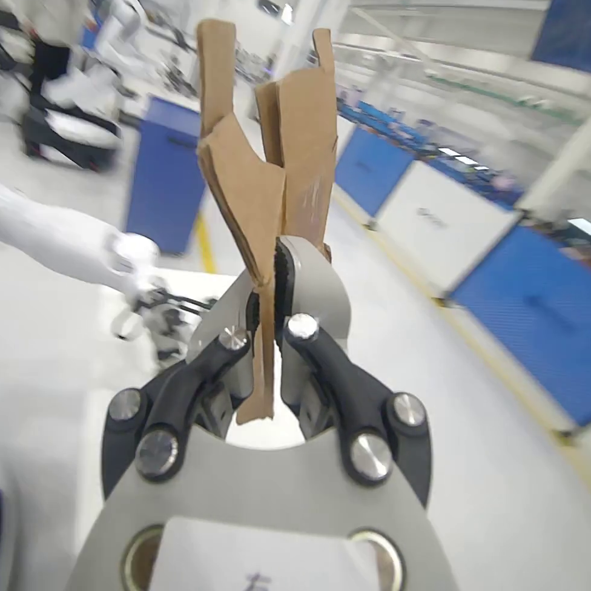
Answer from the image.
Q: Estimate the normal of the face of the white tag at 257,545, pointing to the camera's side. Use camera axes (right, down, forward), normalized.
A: x=0.08, y=-0.80, z=-0.60
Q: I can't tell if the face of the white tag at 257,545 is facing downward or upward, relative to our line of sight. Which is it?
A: Upward.
